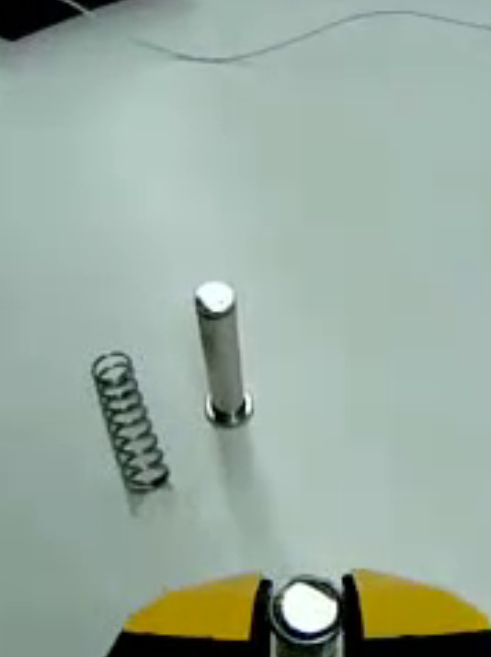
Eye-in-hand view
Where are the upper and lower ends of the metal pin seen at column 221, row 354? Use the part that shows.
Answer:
column 213, row 282 and column 230, row 427
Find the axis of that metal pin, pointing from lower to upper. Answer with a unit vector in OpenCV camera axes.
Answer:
[-0.04, -0.65, -0.76]
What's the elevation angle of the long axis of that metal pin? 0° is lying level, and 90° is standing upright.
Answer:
89 deg.
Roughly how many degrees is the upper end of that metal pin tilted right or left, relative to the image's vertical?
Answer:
6 deg left.
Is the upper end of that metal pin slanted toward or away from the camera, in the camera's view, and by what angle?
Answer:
53 deg toward the camera.
